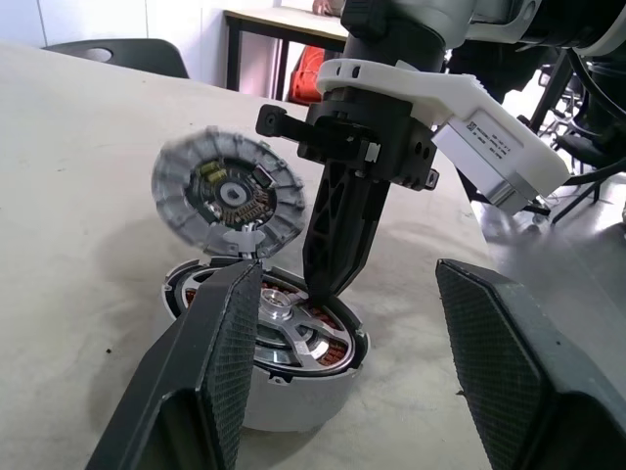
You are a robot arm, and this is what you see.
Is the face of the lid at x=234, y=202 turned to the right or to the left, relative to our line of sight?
Right
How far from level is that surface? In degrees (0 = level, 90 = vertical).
56 deg
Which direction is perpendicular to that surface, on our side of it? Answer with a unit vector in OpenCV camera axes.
x=0.35, y=-0.02, z=-0.94
